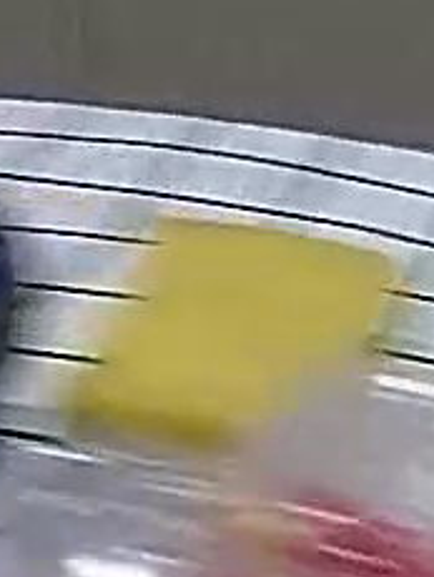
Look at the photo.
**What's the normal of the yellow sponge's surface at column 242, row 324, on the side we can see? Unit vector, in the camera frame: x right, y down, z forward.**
x=0.08, y=-0.90, z=-0.44

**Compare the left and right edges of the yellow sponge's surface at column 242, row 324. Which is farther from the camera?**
The right edge.

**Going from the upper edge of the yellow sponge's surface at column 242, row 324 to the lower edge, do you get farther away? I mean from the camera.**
No.

